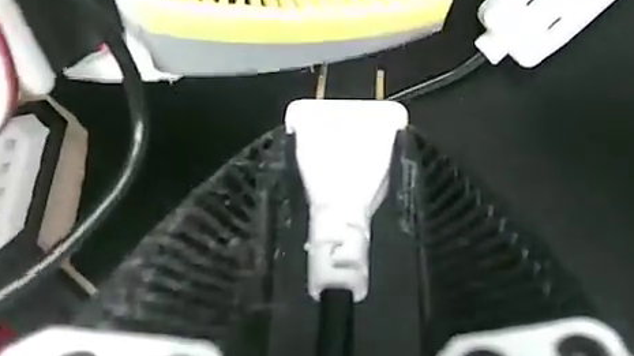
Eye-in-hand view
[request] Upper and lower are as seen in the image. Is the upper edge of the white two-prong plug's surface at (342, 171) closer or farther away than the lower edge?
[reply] farther away
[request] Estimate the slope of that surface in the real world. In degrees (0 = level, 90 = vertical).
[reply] 46 deg
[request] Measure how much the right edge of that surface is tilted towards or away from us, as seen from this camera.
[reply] 2 deg towards
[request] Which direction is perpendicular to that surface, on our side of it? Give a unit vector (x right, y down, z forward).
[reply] (-0.07, -0.40, -0.91)
